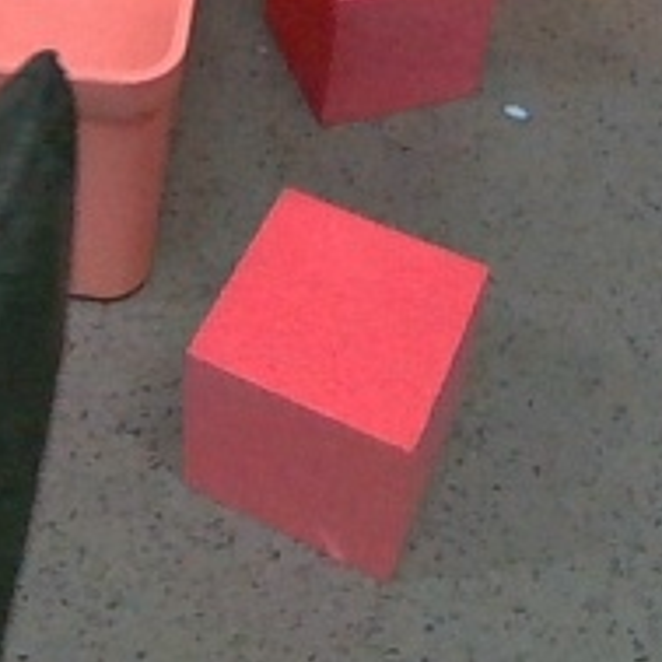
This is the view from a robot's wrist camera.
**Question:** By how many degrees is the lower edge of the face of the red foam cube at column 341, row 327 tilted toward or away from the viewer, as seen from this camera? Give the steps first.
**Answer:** Normal (right, down, forward): x=0.09, y=-0.59, z=-0.80
Result: 37 degrees toward

